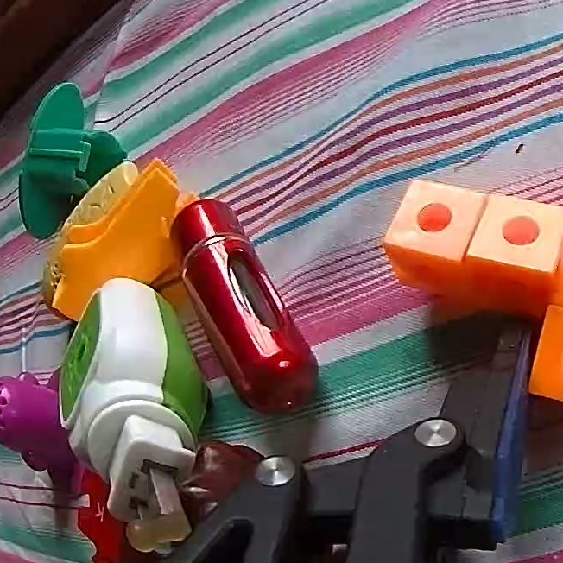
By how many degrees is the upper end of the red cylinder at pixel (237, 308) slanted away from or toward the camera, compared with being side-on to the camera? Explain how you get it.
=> Ends: upper (193, 202); lower (291, 410)
Axis, lower to upper (right, down, forward): [-0.42, -0.75, 0.51]
Result: away by 32°
